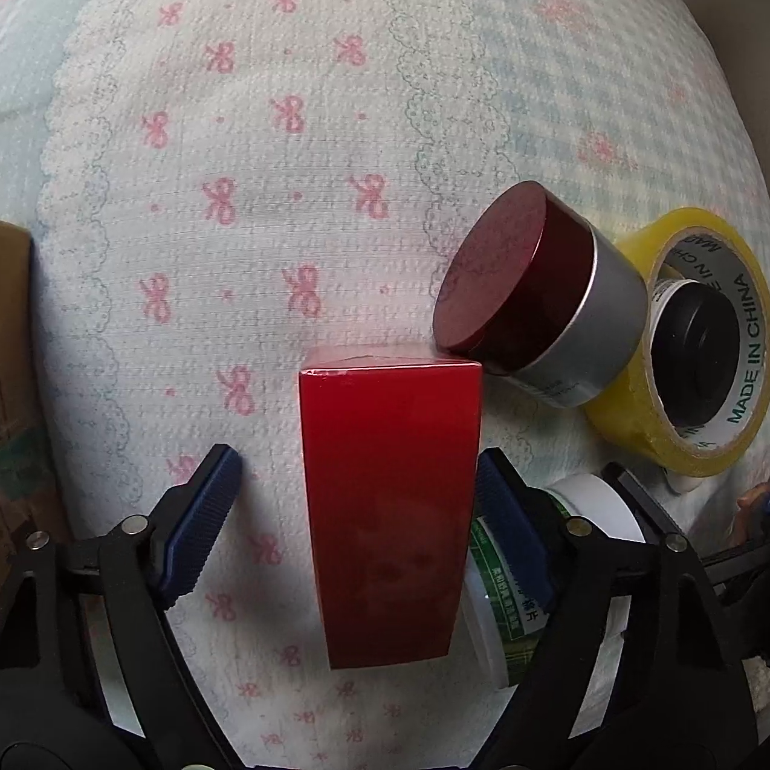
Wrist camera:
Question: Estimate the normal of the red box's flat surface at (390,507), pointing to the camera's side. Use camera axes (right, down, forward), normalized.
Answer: (0.14, 0.20, -0.97)

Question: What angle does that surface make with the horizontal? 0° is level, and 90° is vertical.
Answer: 2 degrees

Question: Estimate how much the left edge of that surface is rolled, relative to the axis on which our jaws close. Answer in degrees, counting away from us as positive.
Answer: -3

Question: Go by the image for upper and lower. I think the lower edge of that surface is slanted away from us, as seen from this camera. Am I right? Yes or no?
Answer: Yes

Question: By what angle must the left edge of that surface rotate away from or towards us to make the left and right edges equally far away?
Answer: Turn it away from us by 10 degrees

